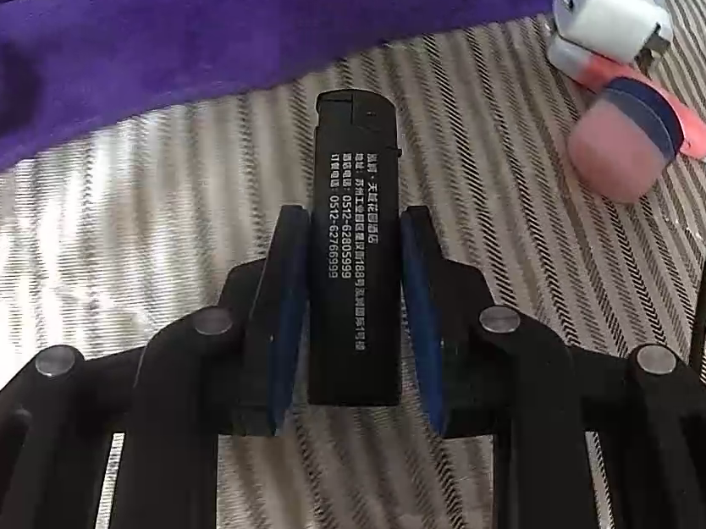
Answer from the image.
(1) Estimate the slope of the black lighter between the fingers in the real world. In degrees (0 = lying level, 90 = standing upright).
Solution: 2°
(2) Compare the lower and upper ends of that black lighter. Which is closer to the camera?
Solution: lower
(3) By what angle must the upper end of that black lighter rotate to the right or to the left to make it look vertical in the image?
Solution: turn it left by 1°
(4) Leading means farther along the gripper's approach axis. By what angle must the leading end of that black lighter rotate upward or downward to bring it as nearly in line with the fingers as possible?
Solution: turn it down by 45°
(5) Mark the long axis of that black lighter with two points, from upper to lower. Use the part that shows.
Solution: (357, 89) and (351, 407)
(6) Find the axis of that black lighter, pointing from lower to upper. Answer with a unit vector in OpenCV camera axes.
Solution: x=0.02, y=-0.98, z=0.18
